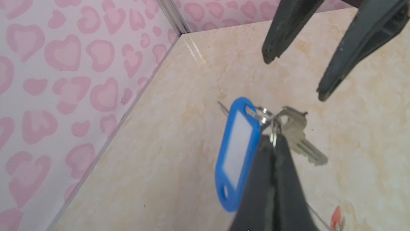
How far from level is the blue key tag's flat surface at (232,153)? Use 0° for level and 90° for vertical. 42 degrees.
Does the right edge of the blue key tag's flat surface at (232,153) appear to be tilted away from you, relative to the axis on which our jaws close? No.
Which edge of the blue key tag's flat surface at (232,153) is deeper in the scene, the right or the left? The left edge.
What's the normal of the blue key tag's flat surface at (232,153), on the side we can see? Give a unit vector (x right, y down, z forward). (-0.85, -0.01, -0.53)
